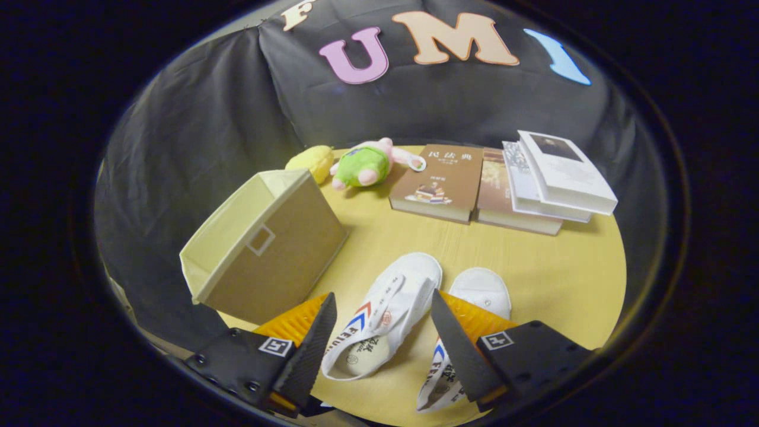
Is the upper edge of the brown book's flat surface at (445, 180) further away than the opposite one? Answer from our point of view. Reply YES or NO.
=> YES
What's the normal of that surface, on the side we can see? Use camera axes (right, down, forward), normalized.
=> [-0.25, -0.69, -0.68]
